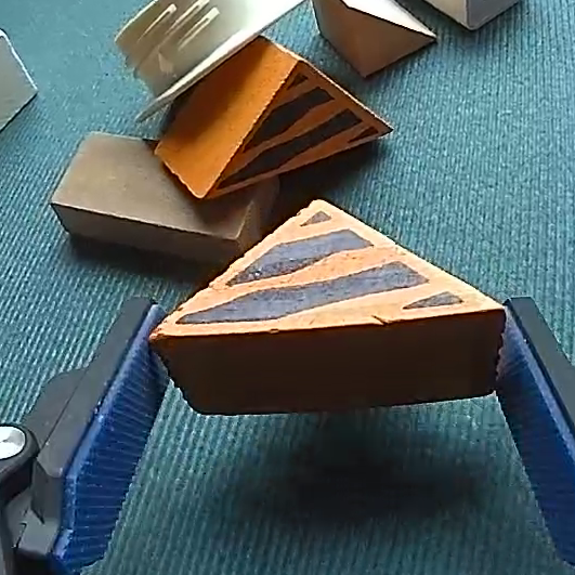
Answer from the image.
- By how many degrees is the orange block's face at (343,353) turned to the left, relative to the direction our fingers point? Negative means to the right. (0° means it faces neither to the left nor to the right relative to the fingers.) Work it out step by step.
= Normal (right, down, forward): (-0.06, 0.66, -0.75)
Fingers: (0.07, -0.47, 0.88)
Result: 0
